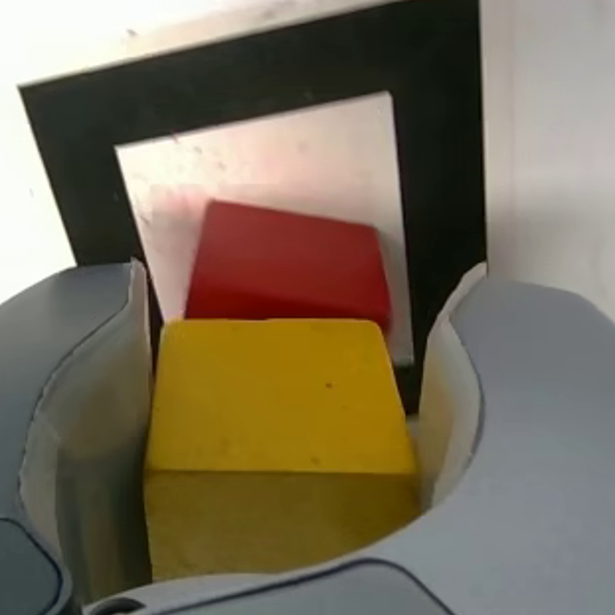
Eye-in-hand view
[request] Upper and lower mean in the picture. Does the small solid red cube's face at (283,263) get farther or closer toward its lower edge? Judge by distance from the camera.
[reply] Closer
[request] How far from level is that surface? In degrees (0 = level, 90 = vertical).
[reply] 88 degrees
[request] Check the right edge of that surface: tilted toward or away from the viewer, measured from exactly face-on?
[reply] Away from the viewer
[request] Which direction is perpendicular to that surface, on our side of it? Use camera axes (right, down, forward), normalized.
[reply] (0.18, -0.83, -0.52)
